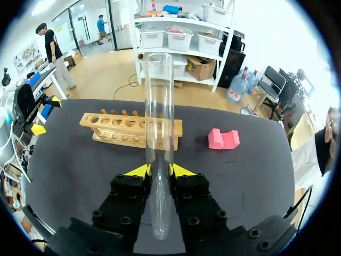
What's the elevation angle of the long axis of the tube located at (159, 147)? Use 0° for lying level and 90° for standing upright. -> 30 deg
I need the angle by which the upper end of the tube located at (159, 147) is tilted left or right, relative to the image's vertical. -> 0 deg
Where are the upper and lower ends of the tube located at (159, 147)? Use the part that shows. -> (160, 53) and (161, 239)
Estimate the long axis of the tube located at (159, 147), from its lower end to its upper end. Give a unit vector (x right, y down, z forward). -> [-0.01, -1.00, 0.02]
